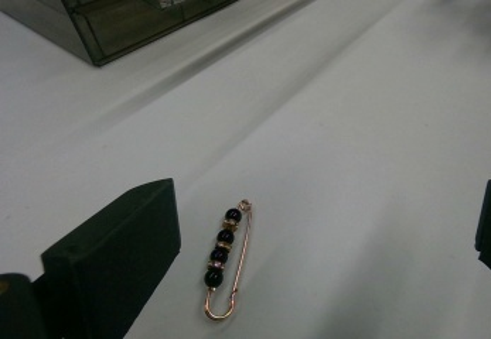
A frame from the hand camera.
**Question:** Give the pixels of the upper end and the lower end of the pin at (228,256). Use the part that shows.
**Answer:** (242,199) and (213,319)

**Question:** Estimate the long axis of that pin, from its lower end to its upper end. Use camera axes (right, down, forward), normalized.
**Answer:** x=0.20, y=-0.80, z=0.56

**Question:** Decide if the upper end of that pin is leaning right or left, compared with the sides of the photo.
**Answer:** right

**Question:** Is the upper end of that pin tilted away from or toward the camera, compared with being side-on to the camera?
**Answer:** away

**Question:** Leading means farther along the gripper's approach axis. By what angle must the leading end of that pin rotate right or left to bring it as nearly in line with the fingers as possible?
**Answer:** turn it left by 7°

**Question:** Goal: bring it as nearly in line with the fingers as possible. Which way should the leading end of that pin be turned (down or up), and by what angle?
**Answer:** turn it down by 36°

